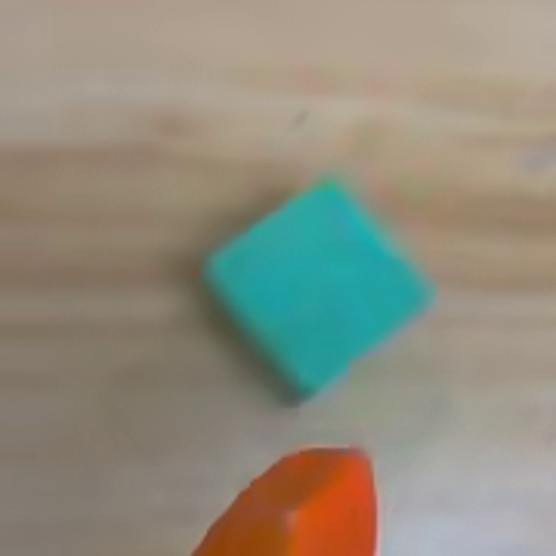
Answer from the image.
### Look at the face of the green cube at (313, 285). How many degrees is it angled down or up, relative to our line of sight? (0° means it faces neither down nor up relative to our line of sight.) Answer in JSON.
{"direction": "up", "degrees": 13}

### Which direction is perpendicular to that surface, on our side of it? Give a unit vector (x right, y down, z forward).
[0.10, -0.22, -0.97]

